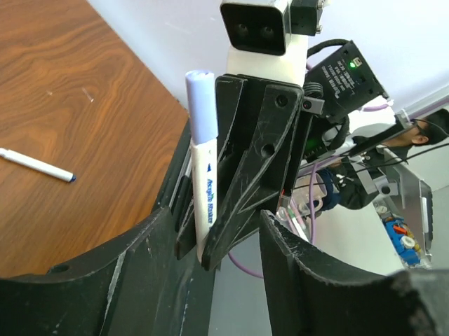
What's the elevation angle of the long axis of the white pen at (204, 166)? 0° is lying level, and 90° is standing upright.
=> 42°.
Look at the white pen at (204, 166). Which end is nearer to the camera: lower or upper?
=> Upper.
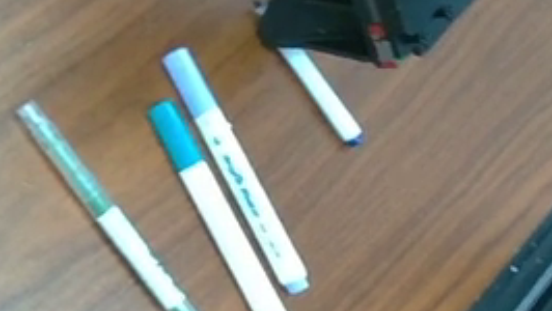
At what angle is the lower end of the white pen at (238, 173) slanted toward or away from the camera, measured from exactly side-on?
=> Away by 3°.
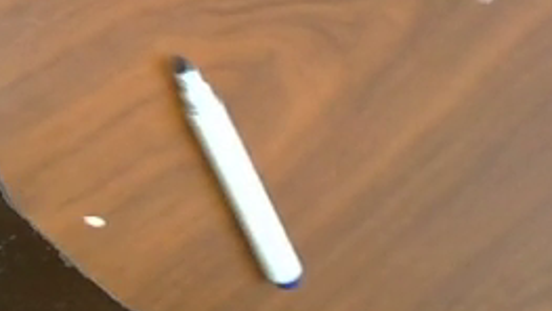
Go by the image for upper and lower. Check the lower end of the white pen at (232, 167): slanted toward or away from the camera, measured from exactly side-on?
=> Away.
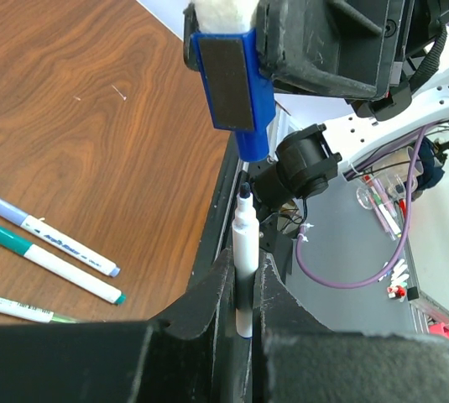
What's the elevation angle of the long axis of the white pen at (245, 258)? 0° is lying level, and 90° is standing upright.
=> 45°.
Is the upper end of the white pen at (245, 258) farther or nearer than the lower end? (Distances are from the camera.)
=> Nearer.
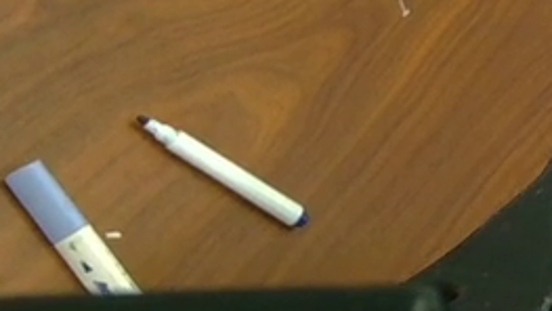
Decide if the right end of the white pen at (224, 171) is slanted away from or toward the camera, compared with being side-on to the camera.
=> Away.
